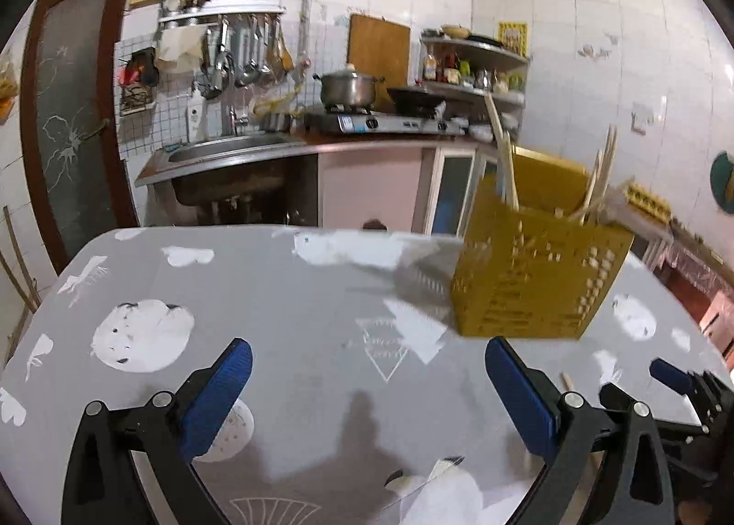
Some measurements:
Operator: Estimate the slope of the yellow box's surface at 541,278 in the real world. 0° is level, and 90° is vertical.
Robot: 88°
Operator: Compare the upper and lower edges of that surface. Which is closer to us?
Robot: upper
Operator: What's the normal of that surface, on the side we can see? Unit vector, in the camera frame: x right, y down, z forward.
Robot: [-0.09, 0.55, -0.83]
